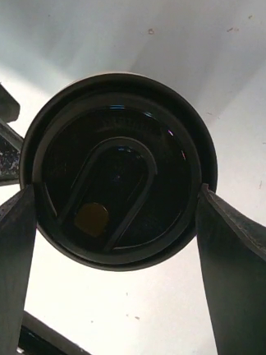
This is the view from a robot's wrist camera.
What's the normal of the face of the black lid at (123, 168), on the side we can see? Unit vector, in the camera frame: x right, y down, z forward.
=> [0.01, 0.19, -0.98]
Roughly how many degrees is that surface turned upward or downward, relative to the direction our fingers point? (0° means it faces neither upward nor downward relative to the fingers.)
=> 44° upward
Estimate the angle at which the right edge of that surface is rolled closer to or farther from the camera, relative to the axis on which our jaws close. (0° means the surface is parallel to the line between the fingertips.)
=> 2° closer to the camera
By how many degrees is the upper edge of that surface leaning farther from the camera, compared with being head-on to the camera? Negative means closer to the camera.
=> -9
